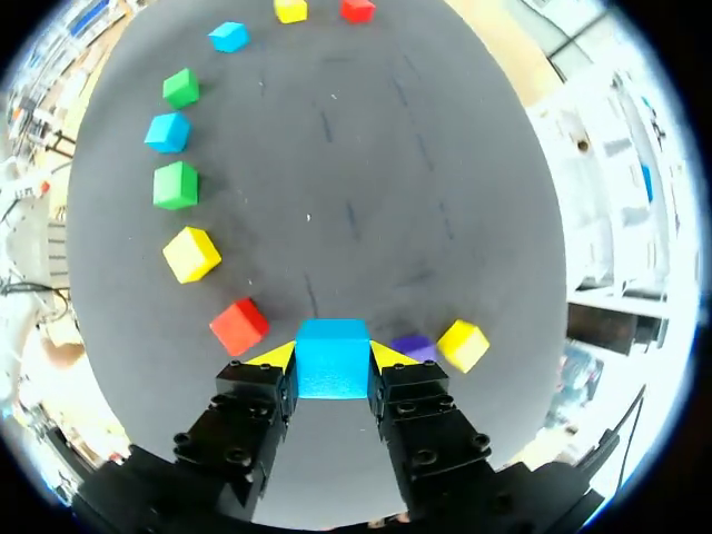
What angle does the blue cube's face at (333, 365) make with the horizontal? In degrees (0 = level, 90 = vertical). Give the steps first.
Normal (right, down, forward): x=0.11, y=0.02, z=-0.99
Up: x=0.16, y=0.05, z=-0.99
Result: 3 deg

